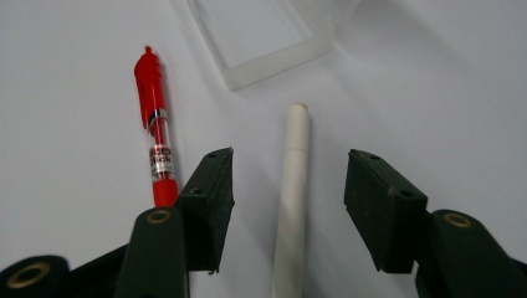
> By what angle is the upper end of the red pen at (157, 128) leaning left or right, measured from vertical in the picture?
9 degrees left.
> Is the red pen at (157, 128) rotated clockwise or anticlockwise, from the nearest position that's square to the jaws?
Anticlockwise.
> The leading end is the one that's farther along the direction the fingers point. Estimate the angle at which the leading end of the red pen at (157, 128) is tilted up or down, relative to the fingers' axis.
48 degrees up.
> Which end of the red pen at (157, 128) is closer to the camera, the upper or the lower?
Lower.
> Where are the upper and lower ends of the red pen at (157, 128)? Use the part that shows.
(144, 46) and (169, 206)
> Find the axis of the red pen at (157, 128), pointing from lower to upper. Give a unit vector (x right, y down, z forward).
[-0.29, -0.87, 0.39]
